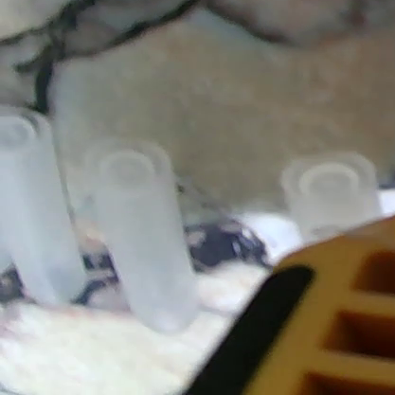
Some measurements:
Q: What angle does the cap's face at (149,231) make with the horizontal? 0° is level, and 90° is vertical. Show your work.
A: Normal (right, down, forward): x=-0.08, y=0.63, z=-0.77
Up: x=-0.10, y=0.63, z=-0.77
Result: 1°
